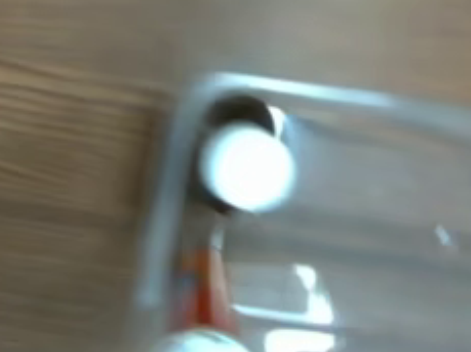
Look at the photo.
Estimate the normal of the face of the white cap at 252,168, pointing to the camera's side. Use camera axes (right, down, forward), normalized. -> (0.02, 0.16, -0.99)
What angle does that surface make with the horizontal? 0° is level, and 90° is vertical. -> 5°
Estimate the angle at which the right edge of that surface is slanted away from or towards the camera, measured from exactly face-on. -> 2° away
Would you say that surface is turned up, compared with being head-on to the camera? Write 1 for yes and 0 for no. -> 0
